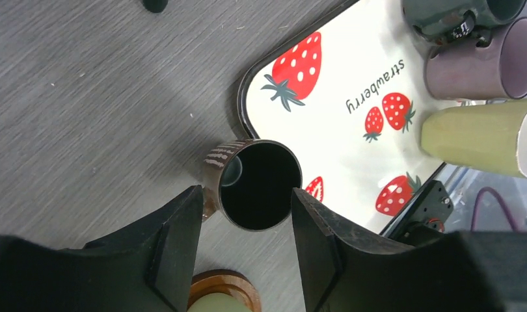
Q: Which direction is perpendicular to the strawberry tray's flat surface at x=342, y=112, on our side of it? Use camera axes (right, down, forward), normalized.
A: [0.46, 0.13, -0.88]
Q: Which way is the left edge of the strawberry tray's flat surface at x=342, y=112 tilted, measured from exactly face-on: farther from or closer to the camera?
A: closer to the camera
